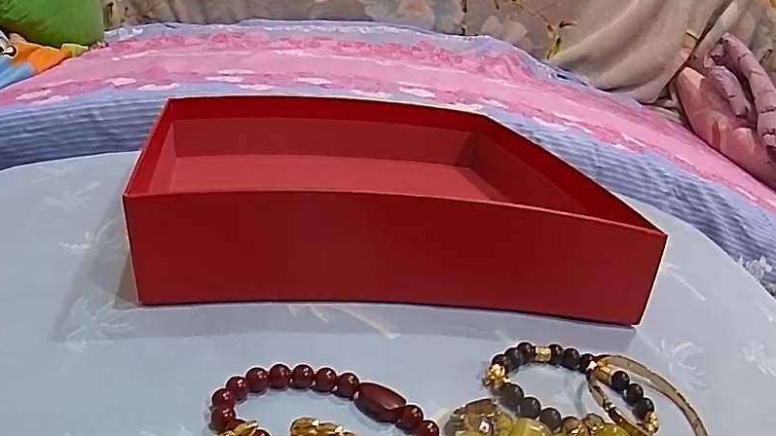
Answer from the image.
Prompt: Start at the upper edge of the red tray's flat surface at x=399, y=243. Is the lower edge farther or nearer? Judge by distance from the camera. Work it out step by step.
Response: Normal (right, down, forward): (0.22, 0.39, -0.89)
Result: farther

